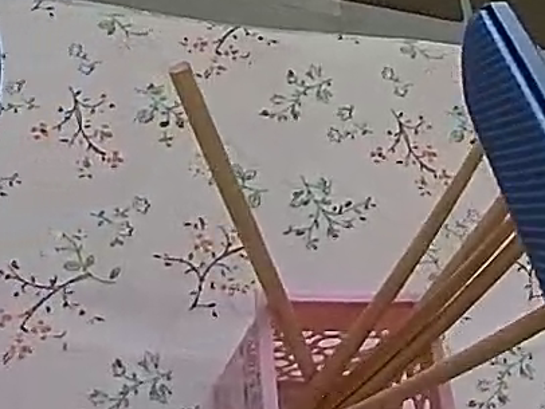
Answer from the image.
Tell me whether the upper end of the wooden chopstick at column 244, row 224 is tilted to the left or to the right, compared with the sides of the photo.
to the left
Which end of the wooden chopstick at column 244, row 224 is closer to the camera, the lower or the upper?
the upper end
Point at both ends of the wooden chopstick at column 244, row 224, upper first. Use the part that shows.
column 178, row 64 and column 314, row 380
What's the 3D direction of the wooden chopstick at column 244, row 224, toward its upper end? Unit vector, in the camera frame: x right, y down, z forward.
[-0.31, -0.79, -0.53]
